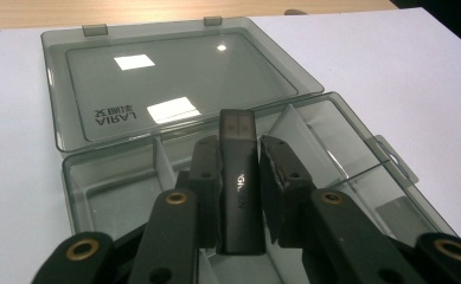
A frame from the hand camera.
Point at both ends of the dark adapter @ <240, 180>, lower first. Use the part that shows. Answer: <243, 255> and <238, 110>
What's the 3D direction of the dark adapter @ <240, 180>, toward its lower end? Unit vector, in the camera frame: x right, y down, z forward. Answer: x=0.01, y=0.79, z=-0.61
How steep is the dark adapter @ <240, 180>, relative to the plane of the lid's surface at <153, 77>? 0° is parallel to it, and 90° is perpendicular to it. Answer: 5 deg
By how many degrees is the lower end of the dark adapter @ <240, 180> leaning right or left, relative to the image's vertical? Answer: right by 2 deg
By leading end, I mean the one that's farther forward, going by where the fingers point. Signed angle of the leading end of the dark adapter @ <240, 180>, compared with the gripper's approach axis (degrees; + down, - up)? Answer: -35
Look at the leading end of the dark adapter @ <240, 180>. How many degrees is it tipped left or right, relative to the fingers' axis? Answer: right by 2 deg
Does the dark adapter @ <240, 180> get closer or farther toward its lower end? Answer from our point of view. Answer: closer
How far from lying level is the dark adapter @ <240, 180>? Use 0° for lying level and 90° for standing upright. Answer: 5 deg
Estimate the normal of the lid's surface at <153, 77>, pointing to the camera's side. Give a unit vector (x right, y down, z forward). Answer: x=0.26, y=-0.51, z=-0.82
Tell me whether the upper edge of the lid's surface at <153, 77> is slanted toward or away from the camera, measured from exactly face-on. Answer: away
